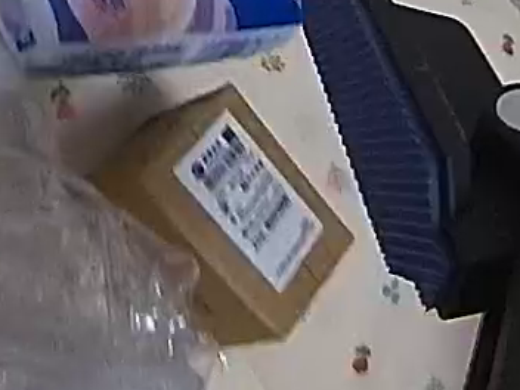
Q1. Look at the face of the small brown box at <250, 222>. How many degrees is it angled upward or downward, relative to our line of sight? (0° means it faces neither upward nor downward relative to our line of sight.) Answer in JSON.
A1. {"direction": "up", "degrees": 10}

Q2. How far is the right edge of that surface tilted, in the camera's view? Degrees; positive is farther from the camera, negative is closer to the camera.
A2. 41

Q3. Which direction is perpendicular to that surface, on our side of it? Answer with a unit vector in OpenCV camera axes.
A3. [0.66, -0.16, -0.74]

